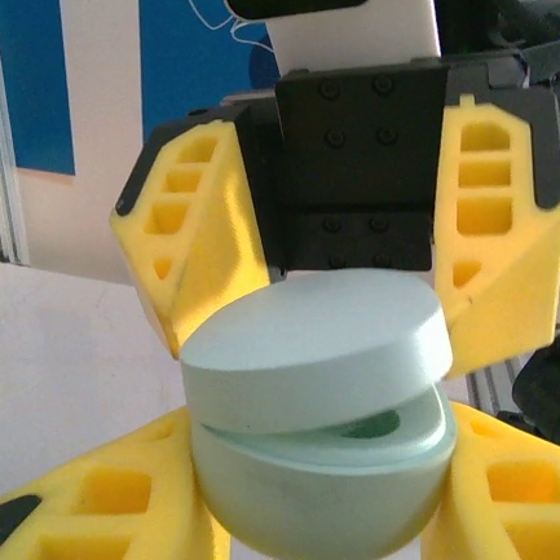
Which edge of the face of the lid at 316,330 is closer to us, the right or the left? Right
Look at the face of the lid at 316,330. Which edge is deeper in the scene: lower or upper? Upper
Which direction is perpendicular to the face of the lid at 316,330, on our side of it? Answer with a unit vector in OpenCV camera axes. [-0.20, -0.94, -0.28]
